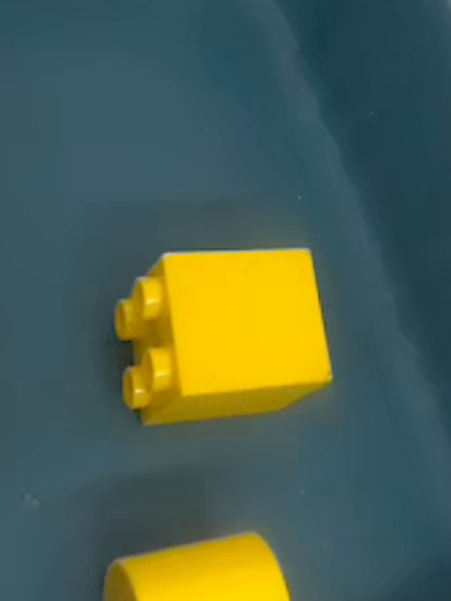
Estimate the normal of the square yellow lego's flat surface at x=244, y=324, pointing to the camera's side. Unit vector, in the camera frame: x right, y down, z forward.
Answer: [0.35, -0.29, -0.89]
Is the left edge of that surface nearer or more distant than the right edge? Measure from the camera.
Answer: Nearer.
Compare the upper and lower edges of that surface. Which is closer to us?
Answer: Lower.
